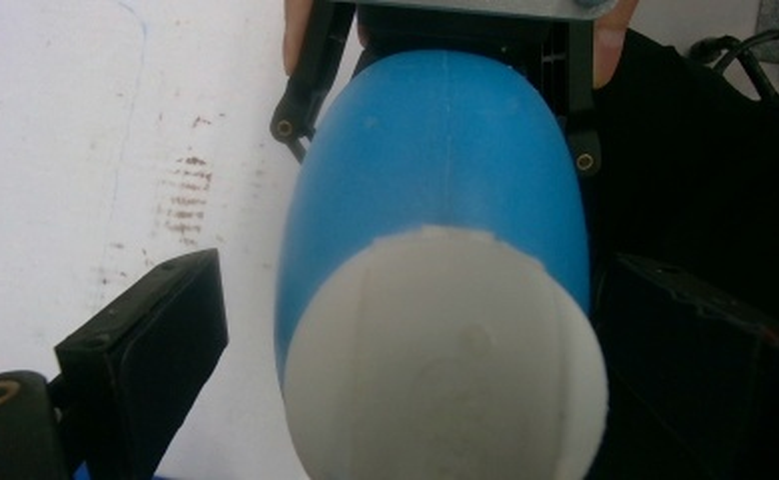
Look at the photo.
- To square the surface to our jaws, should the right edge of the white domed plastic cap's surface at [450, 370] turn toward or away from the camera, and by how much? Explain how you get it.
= Normal (right, down, forward): [-0.01, 0.05, -1.00]
Line between the fingertips: [1.00, 0.00, 0.05]
Result: turn it away from the camera by 3°
